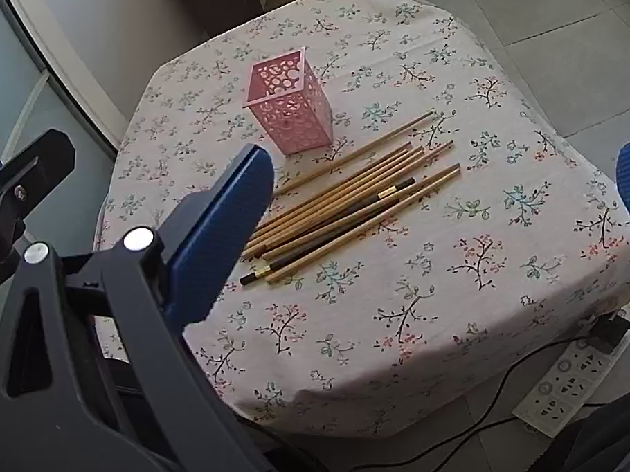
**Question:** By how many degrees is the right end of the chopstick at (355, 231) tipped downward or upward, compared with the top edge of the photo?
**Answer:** 31° upward

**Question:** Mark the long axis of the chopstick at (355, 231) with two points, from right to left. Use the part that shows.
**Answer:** (459, 165) and (248, 290)

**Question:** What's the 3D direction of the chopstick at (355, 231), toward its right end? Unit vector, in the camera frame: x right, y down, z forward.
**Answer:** (0.85, -0.52, -0.14)

